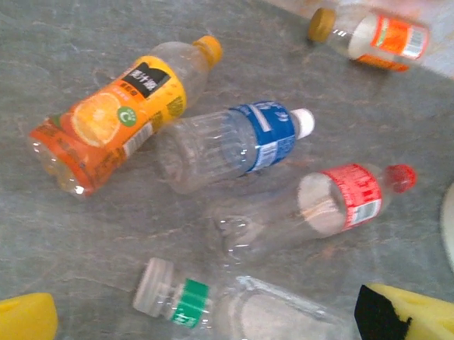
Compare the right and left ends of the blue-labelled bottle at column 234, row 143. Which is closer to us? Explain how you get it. Ends: right column 313, row 117; left column 160, row 167
Axis, left to right (right, down, forward): (0.84, -0.30, 0.46)
Result: left
